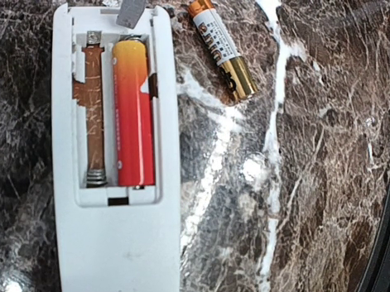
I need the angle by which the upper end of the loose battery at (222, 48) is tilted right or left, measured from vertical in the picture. 29° left
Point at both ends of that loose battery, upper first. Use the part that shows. (193, 0) and (247, 97)
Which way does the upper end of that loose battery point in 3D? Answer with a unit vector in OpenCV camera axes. x=-0.41, y=-0.91, z=-0.04
